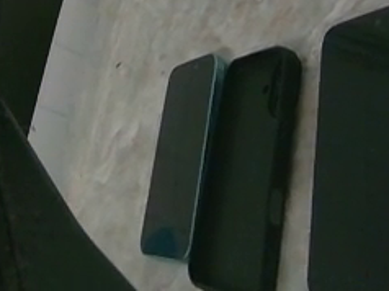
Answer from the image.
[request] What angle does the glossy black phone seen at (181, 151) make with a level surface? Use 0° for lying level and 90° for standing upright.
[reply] 3 deg
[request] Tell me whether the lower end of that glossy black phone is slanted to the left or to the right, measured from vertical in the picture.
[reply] to the left
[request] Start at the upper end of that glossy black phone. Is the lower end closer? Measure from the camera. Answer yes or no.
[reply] yes
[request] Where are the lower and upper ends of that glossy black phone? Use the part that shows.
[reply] (162, 260) and (198, 50)
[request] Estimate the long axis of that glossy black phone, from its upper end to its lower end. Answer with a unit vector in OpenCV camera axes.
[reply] (-0.21, 0.95, -0.21)
